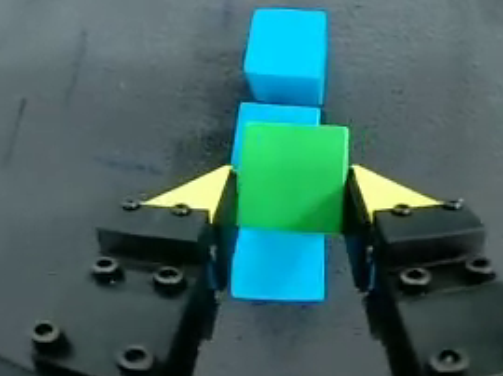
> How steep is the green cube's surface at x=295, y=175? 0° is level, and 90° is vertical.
6°
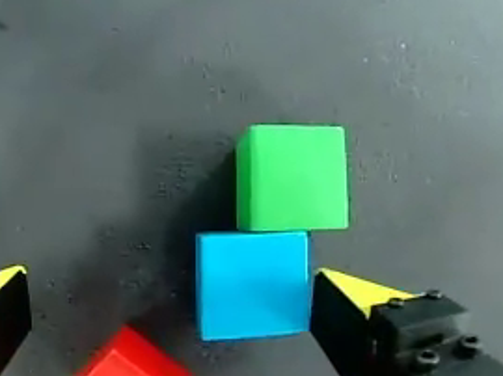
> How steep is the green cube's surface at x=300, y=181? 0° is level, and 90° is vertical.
1°
